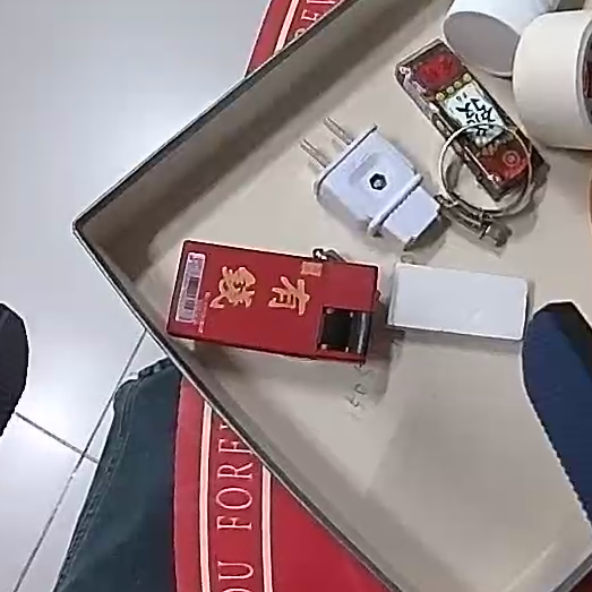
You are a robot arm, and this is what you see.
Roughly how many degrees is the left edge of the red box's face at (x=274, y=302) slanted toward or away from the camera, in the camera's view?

7 degrees away.

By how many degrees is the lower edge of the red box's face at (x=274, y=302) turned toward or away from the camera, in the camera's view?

7 degrees toward.

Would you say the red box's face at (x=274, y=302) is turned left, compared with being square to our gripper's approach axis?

Yes.

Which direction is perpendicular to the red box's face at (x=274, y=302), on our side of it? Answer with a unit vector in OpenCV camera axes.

x=-0.09, y=-0.12, z=-0.99

